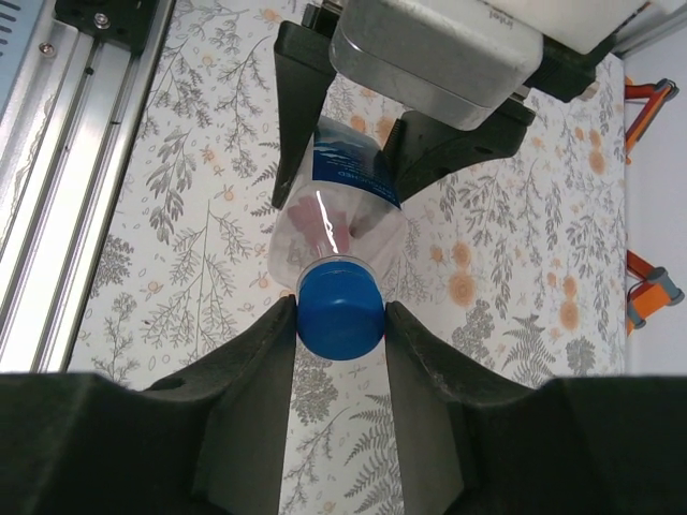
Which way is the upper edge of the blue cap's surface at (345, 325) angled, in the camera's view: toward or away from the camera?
Toward.
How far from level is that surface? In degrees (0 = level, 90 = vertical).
41 degrees.
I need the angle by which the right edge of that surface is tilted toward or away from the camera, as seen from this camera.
Away by 9 degrees.
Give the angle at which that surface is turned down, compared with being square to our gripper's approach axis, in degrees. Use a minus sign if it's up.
-21
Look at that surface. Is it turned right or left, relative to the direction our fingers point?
Right.
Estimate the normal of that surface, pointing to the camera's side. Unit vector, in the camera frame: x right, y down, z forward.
[0.12, 0.47, -0.87]
